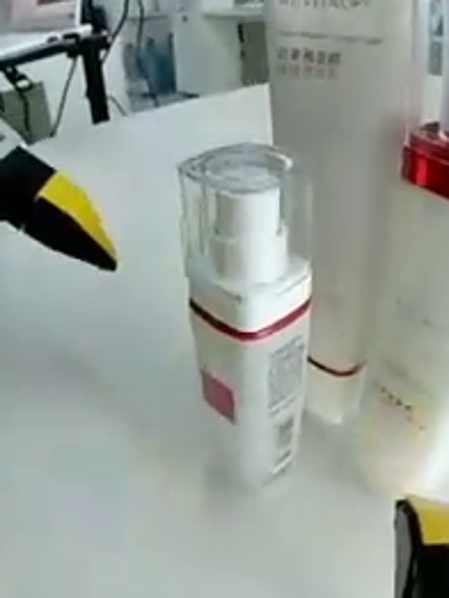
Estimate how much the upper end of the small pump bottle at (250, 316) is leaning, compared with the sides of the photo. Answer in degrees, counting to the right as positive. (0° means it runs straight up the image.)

-5

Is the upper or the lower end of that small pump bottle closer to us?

The upper end.

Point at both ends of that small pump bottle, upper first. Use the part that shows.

(233, 143) and (263, 488)

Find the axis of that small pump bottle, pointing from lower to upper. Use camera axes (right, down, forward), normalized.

x=-0.10, y=-0.86, z=-0.50

